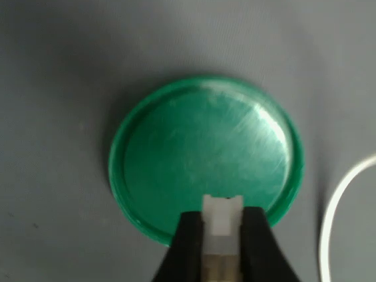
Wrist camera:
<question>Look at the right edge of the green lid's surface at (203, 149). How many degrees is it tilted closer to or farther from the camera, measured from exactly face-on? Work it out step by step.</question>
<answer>Normal (right, down, forward): [0.00, 0.38, -0.93]
Result: 2 degrees farther</answer>
